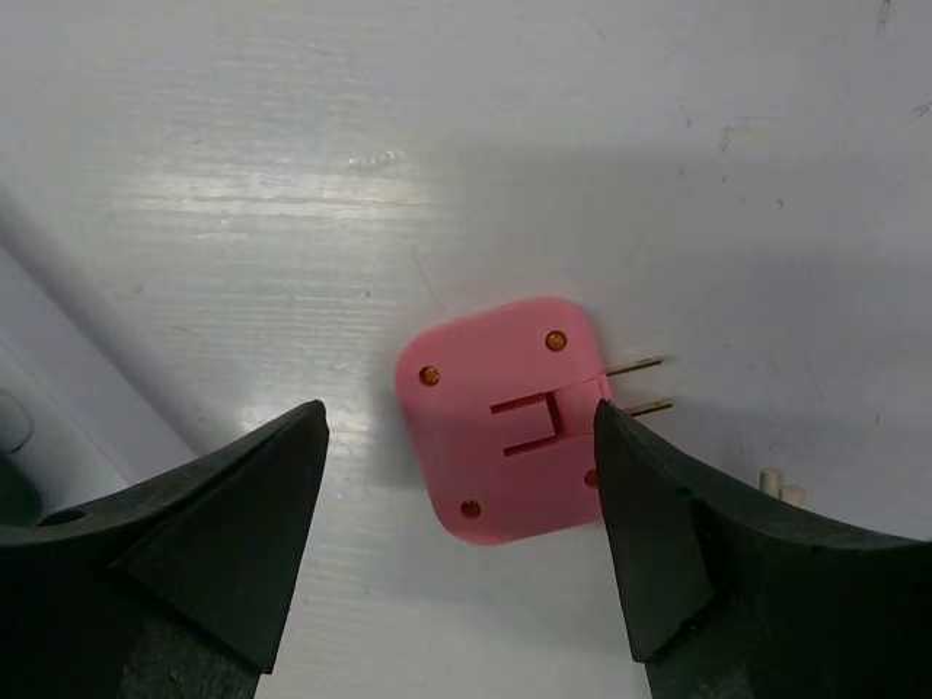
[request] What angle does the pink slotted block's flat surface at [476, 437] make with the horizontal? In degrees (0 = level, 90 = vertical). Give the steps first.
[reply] Normal (right, down, forward): [-0.11, 0.15, -0.98]
Up: [-0.10, 0.15, -0.98]
Result: 0°
